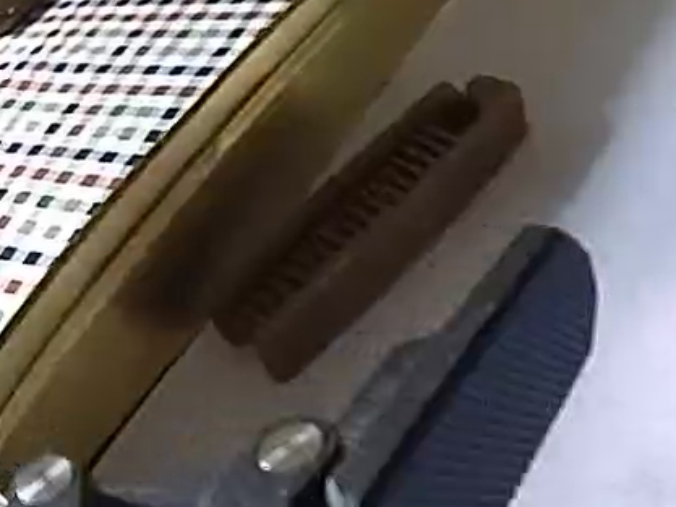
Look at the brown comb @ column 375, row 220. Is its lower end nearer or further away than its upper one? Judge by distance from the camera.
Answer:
Nearer.
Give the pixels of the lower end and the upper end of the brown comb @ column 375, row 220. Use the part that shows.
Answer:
column 245, row 359 and column 512, row 84
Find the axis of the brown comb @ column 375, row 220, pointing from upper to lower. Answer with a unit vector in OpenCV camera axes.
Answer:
x=-0.67, y=0.65, z=-0.35
